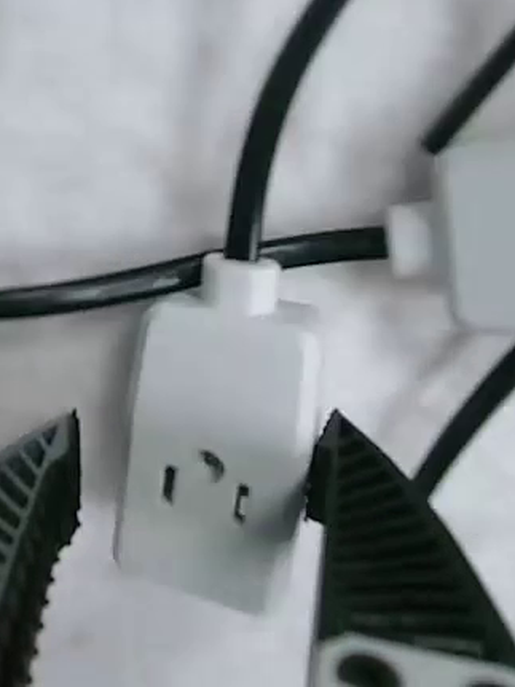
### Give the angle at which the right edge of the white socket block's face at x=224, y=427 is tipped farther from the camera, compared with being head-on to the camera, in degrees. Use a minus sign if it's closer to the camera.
-8

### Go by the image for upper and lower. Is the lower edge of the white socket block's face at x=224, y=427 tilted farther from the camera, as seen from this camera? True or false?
true

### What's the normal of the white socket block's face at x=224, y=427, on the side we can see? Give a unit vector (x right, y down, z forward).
[-0.08, 0.16, -0.98]

